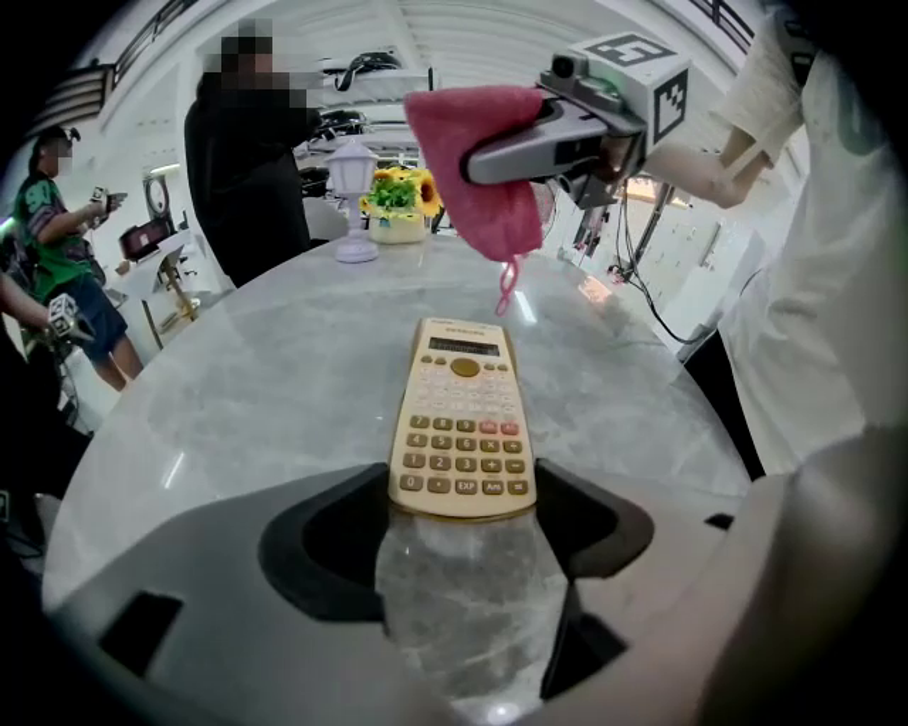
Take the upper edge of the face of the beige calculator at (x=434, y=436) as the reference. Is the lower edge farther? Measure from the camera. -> No.
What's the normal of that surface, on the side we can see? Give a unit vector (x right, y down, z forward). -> x=0.12, y=-0.73, z=-0.67
